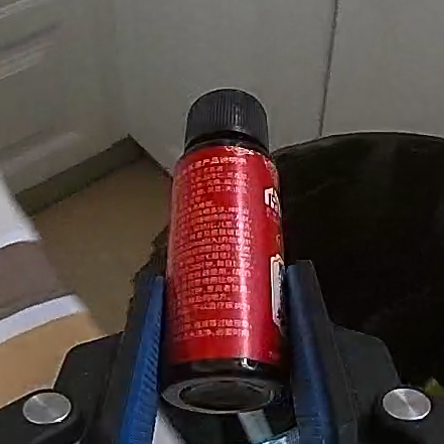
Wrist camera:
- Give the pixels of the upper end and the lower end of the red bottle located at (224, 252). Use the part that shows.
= (228, 90) and (221, 413)
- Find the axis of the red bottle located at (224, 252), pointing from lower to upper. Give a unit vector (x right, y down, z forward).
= [0.02, -0.83, 0.55]
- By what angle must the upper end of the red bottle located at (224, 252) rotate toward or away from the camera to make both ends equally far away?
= Turn it toward the camera by 33°
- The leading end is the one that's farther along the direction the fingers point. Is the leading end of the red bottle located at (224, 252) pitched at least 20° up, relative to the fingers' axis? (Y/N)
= Y
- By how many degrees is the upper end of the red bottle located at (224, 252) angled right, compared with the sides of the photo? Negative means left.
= 1
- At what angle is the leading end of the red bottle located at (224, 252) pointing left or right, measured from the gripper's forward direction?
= Right by 1°
